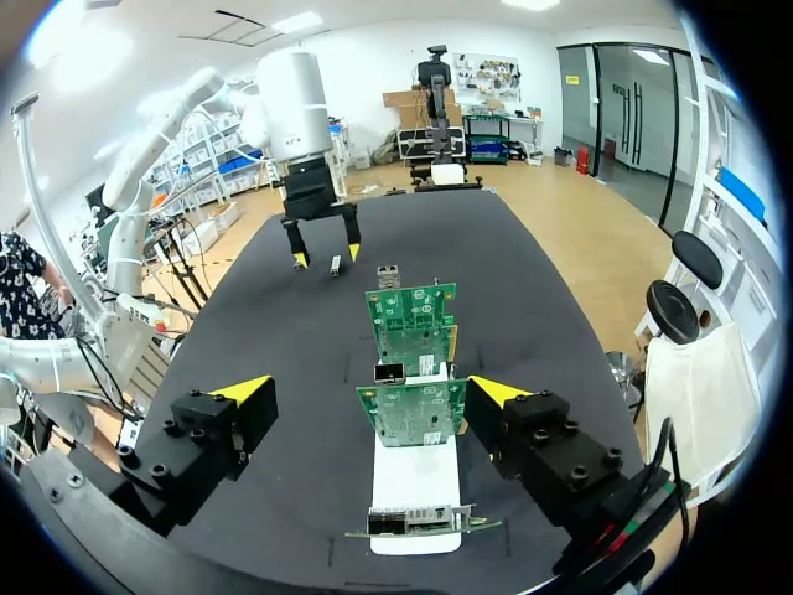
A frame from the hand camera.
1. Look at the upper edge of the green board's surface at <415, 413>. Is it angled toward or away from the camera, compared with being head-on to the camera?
Toward.
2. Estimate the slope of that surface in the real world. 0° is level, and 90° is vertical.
89 degrees.
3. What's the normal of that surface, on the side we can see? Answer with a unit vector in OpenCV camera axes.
(0.02, 0.67, -0.74)
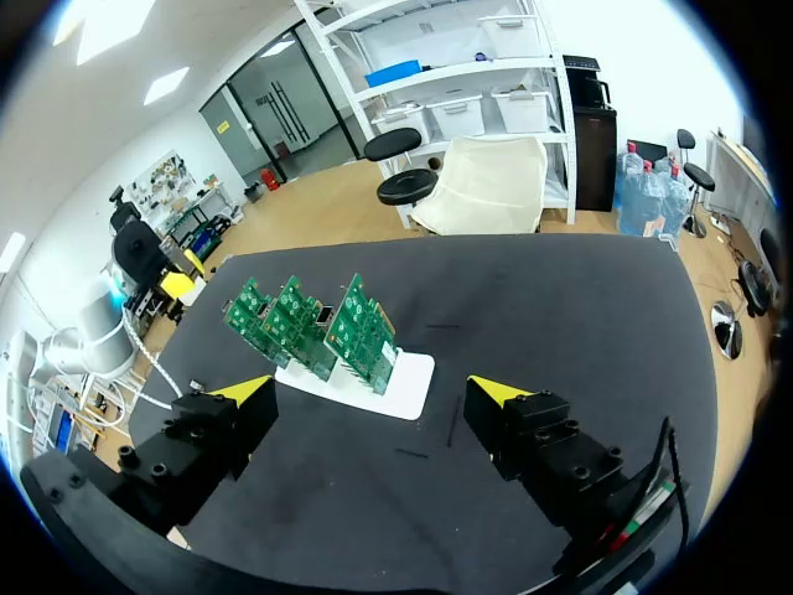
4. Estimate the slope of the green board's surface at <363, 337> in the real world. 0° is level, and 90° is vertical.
90 degrees.
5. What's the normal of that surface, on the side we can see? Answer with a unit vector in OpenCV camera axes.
(0.91, 0.03, -0.42)
